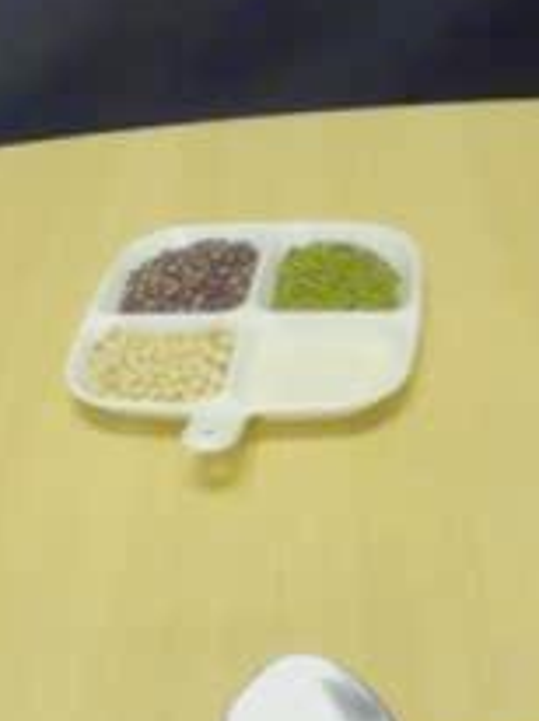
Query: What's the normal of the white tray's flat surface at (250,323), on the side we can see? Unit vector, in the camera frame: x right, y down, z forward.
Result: (-0.14, -0.77, -0.62)
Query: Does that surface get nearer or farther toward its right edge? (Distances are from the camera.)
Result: Nearer
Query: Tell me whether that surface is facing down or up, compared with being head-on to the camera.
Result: Up
